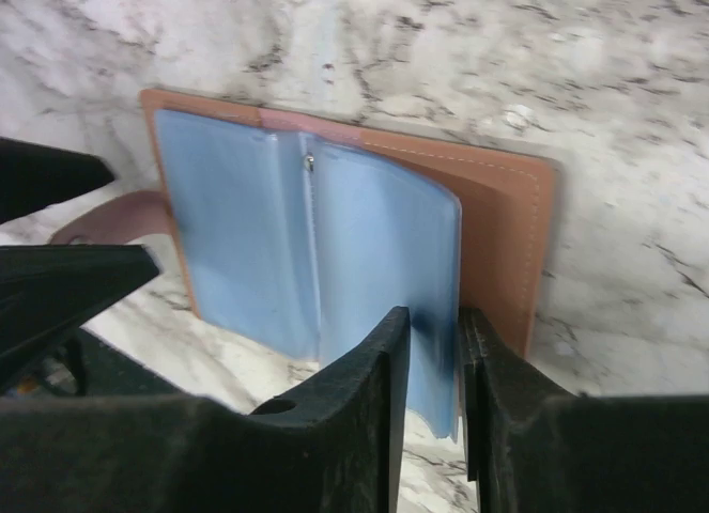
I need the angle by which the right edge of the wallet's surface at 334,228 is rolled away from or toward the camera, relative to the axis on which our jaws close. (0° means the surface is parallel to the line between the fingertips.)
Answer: 22 deg toward.
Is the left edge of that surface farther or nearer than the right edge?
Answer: Farther.
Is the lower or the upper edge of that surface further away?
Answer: Lower.
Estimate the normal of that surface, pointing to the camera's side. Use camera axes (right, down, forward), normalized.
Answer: x=-0.53, y=0.40, z=-0.75
